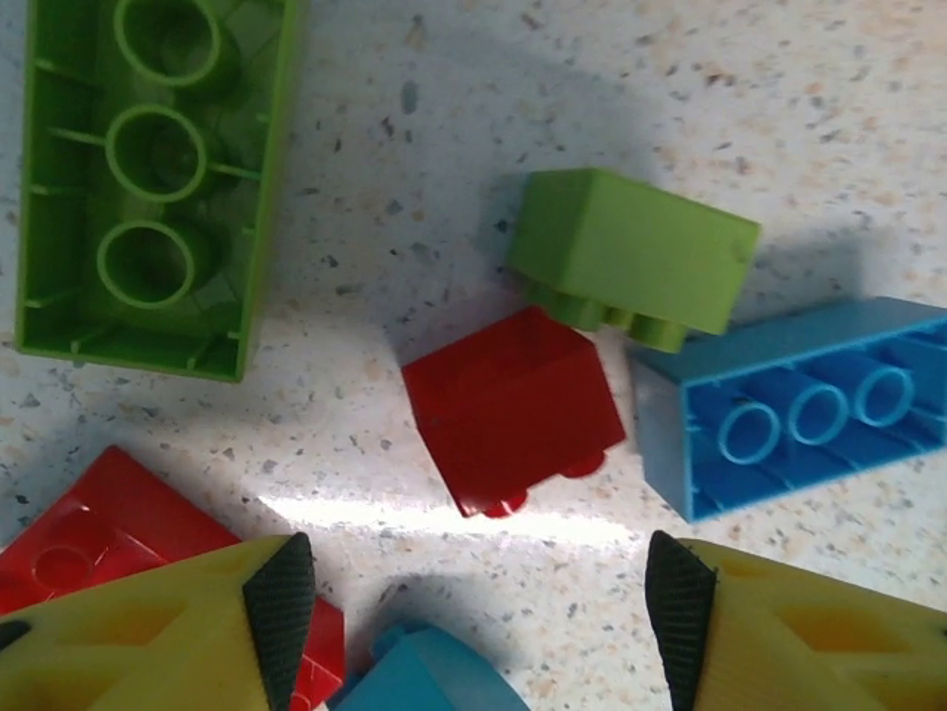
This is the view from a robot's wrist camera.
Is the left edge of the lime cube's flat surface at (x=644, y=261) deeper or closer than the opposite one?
closer
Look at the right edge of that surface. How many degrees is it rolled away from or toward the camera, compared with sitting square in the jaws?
12 deg away
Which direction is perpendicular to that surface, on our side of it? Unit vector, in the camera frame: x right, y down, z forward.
x=0.18, y=0.31, z=-0.93
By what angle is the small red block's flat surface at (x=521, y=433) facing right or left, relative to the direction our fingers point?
12 deg right
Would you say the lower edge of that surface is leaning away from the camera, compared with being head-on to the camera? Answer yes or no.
yes
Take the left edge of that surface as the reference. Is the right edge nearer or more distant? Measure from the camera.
more distant
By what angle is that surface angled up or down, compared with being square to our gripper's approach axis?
14 deg up
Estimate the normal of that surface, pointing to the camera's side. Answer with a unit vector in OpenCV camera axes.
x=0.18, y=0.22, z=-0.96
